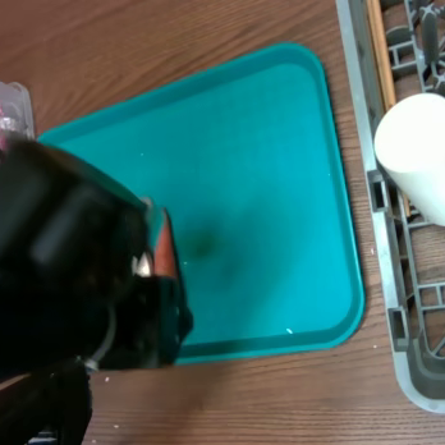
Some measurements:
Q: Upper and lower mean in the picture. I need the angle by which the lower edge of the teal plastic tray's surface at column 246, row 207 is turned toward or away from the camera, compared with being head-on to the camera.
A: 7° toward
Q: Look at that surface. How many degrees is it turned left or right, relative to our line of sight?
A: 27° left
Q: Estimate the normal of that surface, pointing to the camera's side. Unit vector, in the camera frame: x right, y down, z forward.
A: x=-0.50, y=-0.07, z=-0.87
